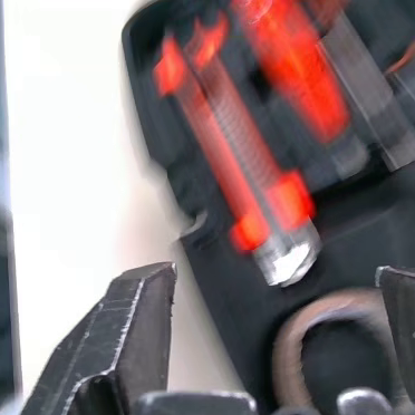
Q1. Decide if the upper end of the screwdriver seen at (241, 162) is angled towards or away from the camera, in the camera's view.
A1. away

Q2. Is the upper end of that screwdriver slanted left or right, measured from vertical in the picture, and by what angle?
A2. 29° left

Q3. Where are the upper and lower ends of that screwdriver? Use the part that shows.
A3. (171, 33) and (304, 277)

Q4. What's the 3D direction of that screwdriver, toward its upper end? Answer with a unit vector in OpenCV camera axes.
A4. (-0.37, -0.77, 0.53)

